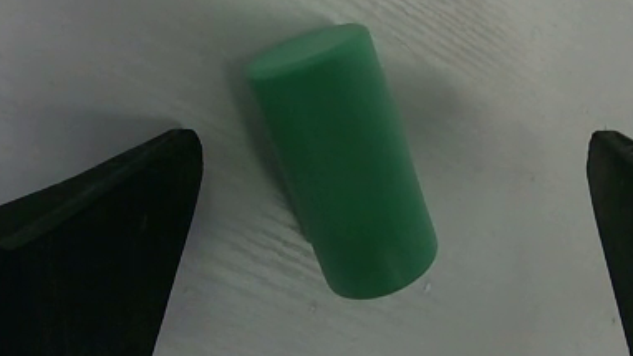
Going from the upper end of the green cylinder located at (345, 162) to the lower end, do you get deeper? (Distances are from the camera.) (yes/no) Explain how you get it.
Ends: lower (387, 295); upper (304, 33)
Axis, upper to lower (right, down, forward): x=0.30, y=0.87, z=0.39
Result: yes

